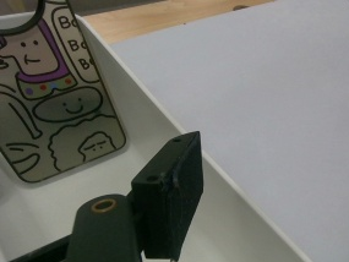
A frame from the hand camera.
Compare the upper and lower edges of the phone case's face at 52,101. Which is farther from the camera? Lower.
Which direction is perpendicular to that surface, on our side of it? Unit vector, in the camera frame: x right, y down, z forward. [0.38, 0.25, -0.89]
